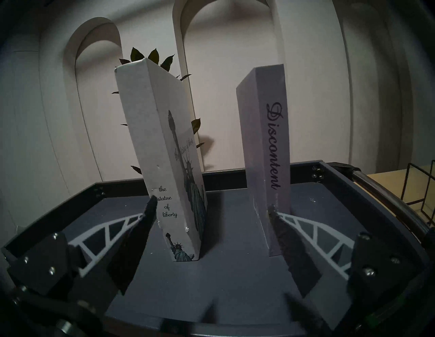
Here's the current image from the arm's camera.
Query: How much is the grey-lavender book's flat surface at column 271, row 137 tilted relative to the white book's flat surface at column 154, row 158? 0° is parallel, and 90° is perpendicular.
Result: 1 degree
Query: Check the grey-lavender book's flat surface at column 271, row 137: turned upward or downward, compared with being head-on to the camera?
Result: down
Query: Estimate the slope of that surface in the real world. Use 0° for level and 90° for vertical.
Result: 88 degrees
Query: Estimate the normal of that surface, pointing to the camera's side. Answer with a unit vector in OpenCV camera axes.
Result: (-0.02, 0.34, -0.94)
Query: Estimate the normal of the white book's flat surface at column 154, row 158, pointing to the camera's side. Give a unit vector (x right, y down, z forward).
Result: (-0.04, 0.34, -0.94)
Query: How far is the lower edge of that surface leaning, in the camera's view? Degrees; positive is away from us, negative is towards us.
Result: 18
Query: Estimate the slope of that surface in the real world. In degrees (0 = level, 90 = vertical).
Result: 88 degrees
